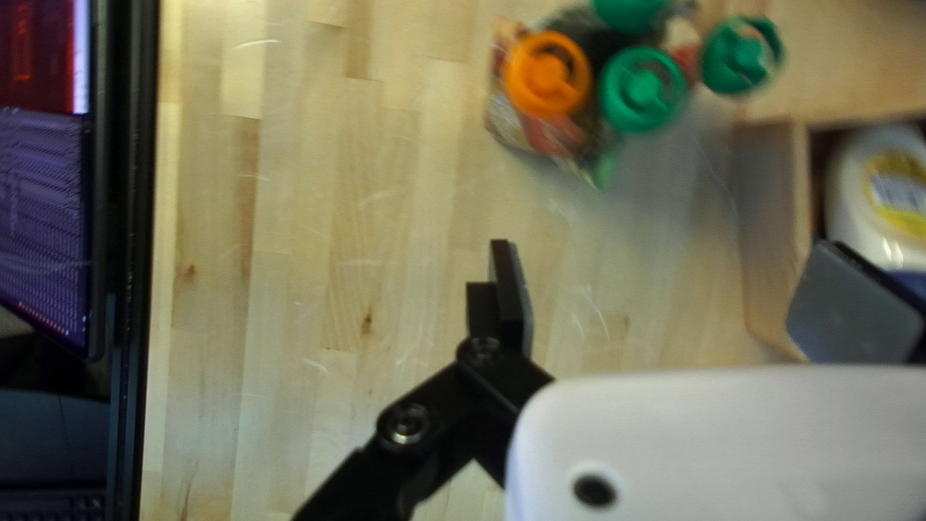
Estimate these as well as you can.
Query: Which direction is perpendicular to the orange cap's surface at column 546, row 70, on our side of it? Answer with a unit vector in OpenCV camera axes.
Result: x=0.00, y=0.22, z=-0.98
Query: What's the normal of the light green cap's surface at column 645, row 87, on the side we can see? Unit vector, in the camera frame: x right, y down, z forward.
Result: x=-0.08, y=0.10, z=-0.99
